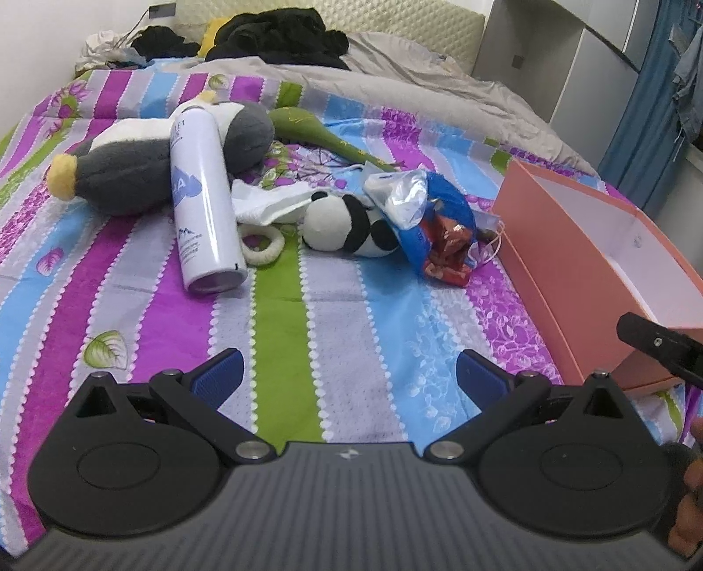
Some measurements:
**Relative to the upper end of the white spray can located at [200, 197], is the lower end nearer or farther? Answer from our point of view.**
Nearer

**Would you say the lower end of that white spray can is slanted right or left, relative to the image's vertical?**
Right

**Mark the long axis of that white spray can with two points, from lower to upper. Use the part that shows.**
[218, 293] and [191, 101]

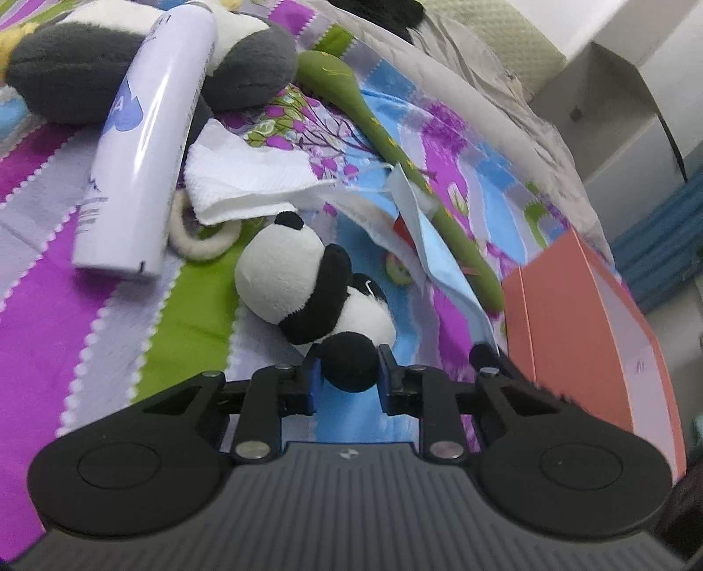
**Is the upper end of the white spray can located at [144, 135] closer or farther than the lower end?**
Farther

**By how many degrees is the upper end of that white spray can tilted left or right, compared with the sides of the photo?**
Right by 17 degrees

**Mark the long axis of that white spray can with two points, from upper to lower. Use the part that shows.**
[201, 3] and [116, 277]

